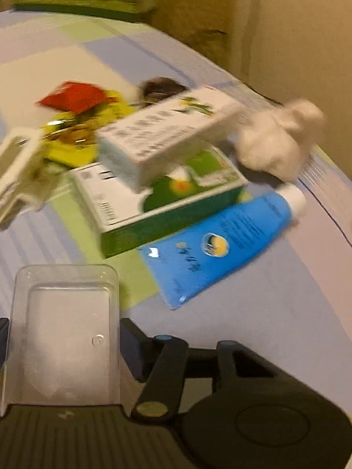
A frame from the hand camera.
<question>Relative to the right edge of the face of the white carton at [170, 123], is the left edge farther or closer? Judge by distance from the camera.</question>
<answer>closer</answer>
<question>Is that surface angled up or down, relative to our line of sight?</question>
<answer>up</answer>
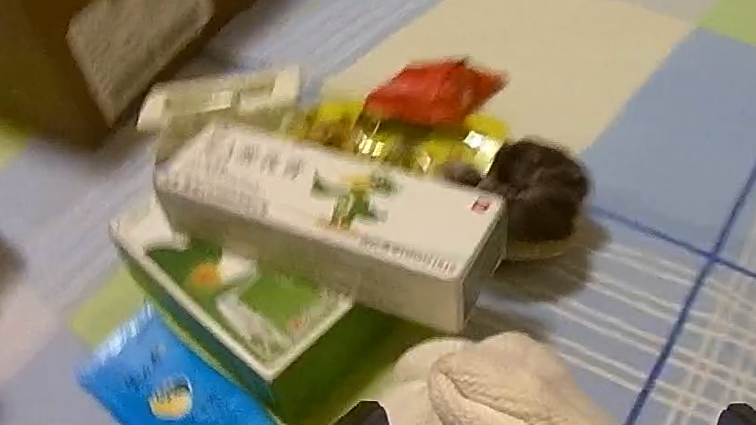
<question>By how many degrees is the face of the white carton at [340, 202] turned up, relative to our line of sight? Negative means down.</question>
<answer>46</answer>
